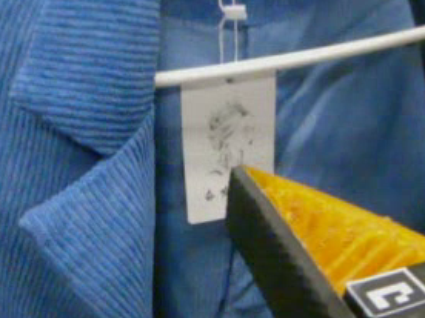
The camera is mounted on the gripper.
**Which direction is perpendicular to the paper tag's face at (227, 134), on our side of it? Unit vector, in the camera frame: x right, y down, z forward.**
[0.34, 0.32, -0.88]

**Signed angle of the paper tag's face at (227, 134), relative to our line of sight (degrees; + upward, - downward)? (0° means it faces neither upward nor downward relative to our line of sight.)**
-17

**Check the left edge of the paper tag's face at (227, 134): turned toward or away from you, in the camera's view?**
toward

